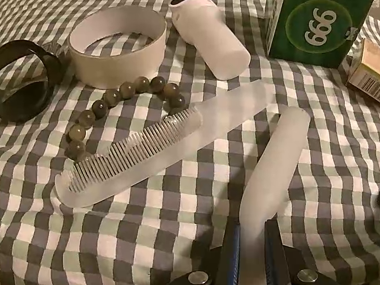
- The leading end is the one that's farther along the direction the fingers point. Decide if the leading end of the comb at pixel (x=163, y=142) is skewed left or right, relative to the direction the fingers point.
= Right.
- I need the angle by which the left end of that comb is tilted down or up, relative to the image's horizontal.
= 28° down.
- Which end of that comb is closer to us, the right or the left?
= Left.
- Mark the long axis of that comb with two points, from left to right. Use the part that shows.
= (x=61, y=202) and (x=272, y=90)
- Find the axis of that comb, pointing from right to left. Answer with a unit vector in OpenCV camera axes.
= (-0.83, 0.44, -0.36)
